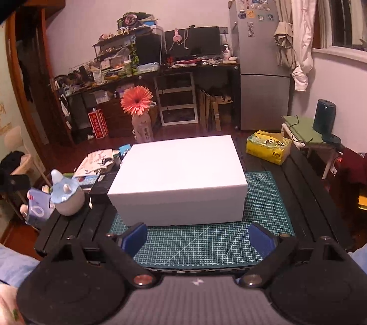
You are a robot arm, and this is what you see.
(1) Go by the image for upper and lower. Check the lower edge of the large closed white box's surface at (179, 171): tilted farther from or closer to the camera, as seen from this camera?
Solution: closer to the camera
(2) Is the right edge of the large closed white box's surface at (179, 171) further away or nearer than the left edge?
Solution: nearer
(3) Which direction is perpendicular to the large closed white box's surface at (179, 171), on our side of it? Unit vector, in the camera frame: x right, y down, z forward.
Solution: [-0.13, -0.82, -0.55]
